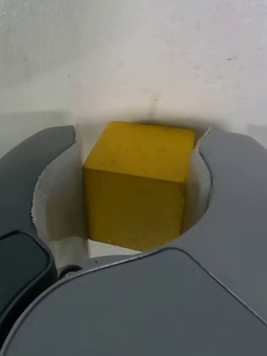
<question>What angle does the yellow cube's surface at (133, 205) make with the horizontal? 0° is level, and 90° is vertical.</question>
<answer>7°</answer>
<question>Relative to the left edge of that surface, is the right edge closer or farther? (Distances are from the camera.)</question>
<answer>closer</answer>
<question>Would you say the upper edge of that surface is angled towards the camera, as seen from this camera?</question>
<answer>yep</answer>
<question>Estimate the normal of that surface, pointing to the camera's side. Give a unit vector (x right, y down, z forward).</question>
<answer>[-0.19, 0.48, -0.86]</answer>
